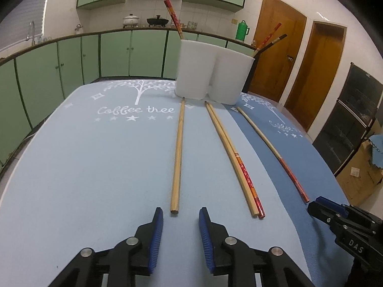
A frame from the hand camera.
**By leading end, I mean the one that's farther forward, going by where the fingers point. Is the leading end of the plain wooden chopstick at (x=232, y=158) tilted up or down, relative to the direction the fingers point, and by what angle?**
up by 36°

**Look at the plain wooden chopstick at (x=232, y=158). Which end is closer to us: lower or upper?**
lower

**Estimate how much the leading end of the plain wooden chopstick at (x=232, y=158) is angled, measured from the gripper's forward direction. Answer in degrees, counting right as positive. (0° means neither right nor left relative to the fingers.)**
-7

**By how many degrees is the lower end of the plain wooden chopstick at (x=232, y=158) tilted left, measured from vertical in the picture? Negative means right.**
-24

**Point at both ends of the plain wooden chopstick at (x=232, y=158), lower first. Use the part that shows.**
(x=255, y=216) and (x=204, y=101)

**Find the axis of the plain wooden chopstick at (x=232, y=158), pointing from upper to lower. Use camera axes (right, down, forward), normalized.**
(0.16, 0.65, -0.75)

